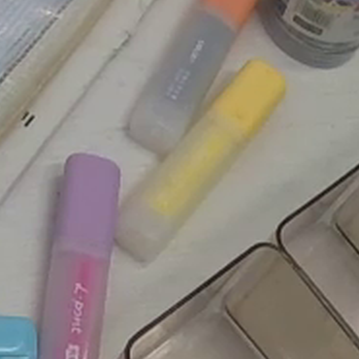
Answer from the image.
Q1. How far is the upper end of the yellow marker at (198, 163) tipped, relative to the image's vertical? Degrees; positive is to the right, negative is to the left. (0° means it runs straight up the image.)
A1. 39

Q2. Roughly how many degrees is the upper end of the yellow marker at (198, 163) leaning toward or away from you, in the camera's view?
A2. Away by 32°

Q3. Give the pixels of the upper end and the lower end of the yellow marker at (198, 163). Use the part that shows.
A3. (274, 68) and (127, 251)

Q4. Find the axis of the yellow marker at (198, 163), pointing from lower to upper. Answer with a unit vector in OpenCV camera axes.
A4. x=0.56, y=-0.66, z=0.50

